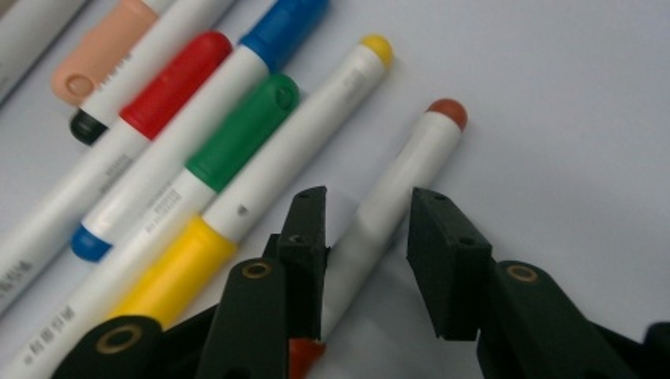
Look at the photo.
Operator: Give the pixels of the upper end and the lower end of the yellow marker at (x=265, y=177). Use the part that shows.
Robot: (x=386, y=42) and (x=130, y=329)
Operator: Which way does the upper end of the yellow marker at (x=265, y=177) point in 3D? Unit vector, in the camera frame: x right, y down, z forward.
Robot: x=0.63, y=-0.75, z=0.19
